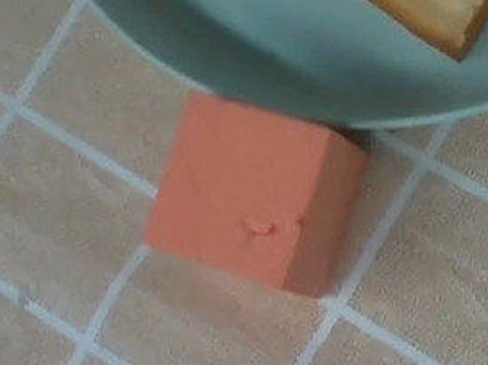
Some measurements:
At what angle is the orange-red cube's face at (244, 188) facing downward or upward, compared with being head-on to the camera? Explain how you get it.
Normal (right, down, forward): [-0.28, -0.12, -0.95]
Result: 7° up

